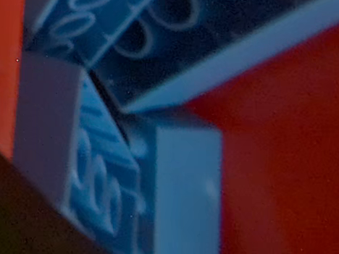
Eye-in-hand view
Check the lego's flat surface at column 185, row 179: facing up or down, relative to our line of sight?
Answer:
down
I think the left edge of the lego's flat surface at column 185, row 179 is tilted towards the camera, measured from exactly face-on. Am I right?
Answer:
yes
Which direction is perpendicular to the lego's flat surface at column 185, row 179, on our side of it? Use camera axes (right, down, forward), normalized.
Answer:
[0.63, 0.42, -0.66]
